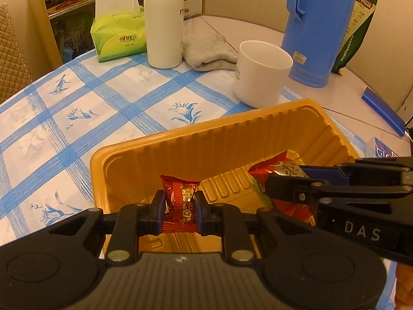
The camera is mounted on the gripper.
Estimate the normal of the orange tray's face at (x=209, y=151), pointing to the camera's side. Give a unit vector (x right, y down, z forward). [0.41, 0.60, -0.68]
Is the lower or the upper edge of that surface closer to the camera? Upper.
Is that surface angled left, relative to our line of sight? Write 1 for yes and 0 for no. 0
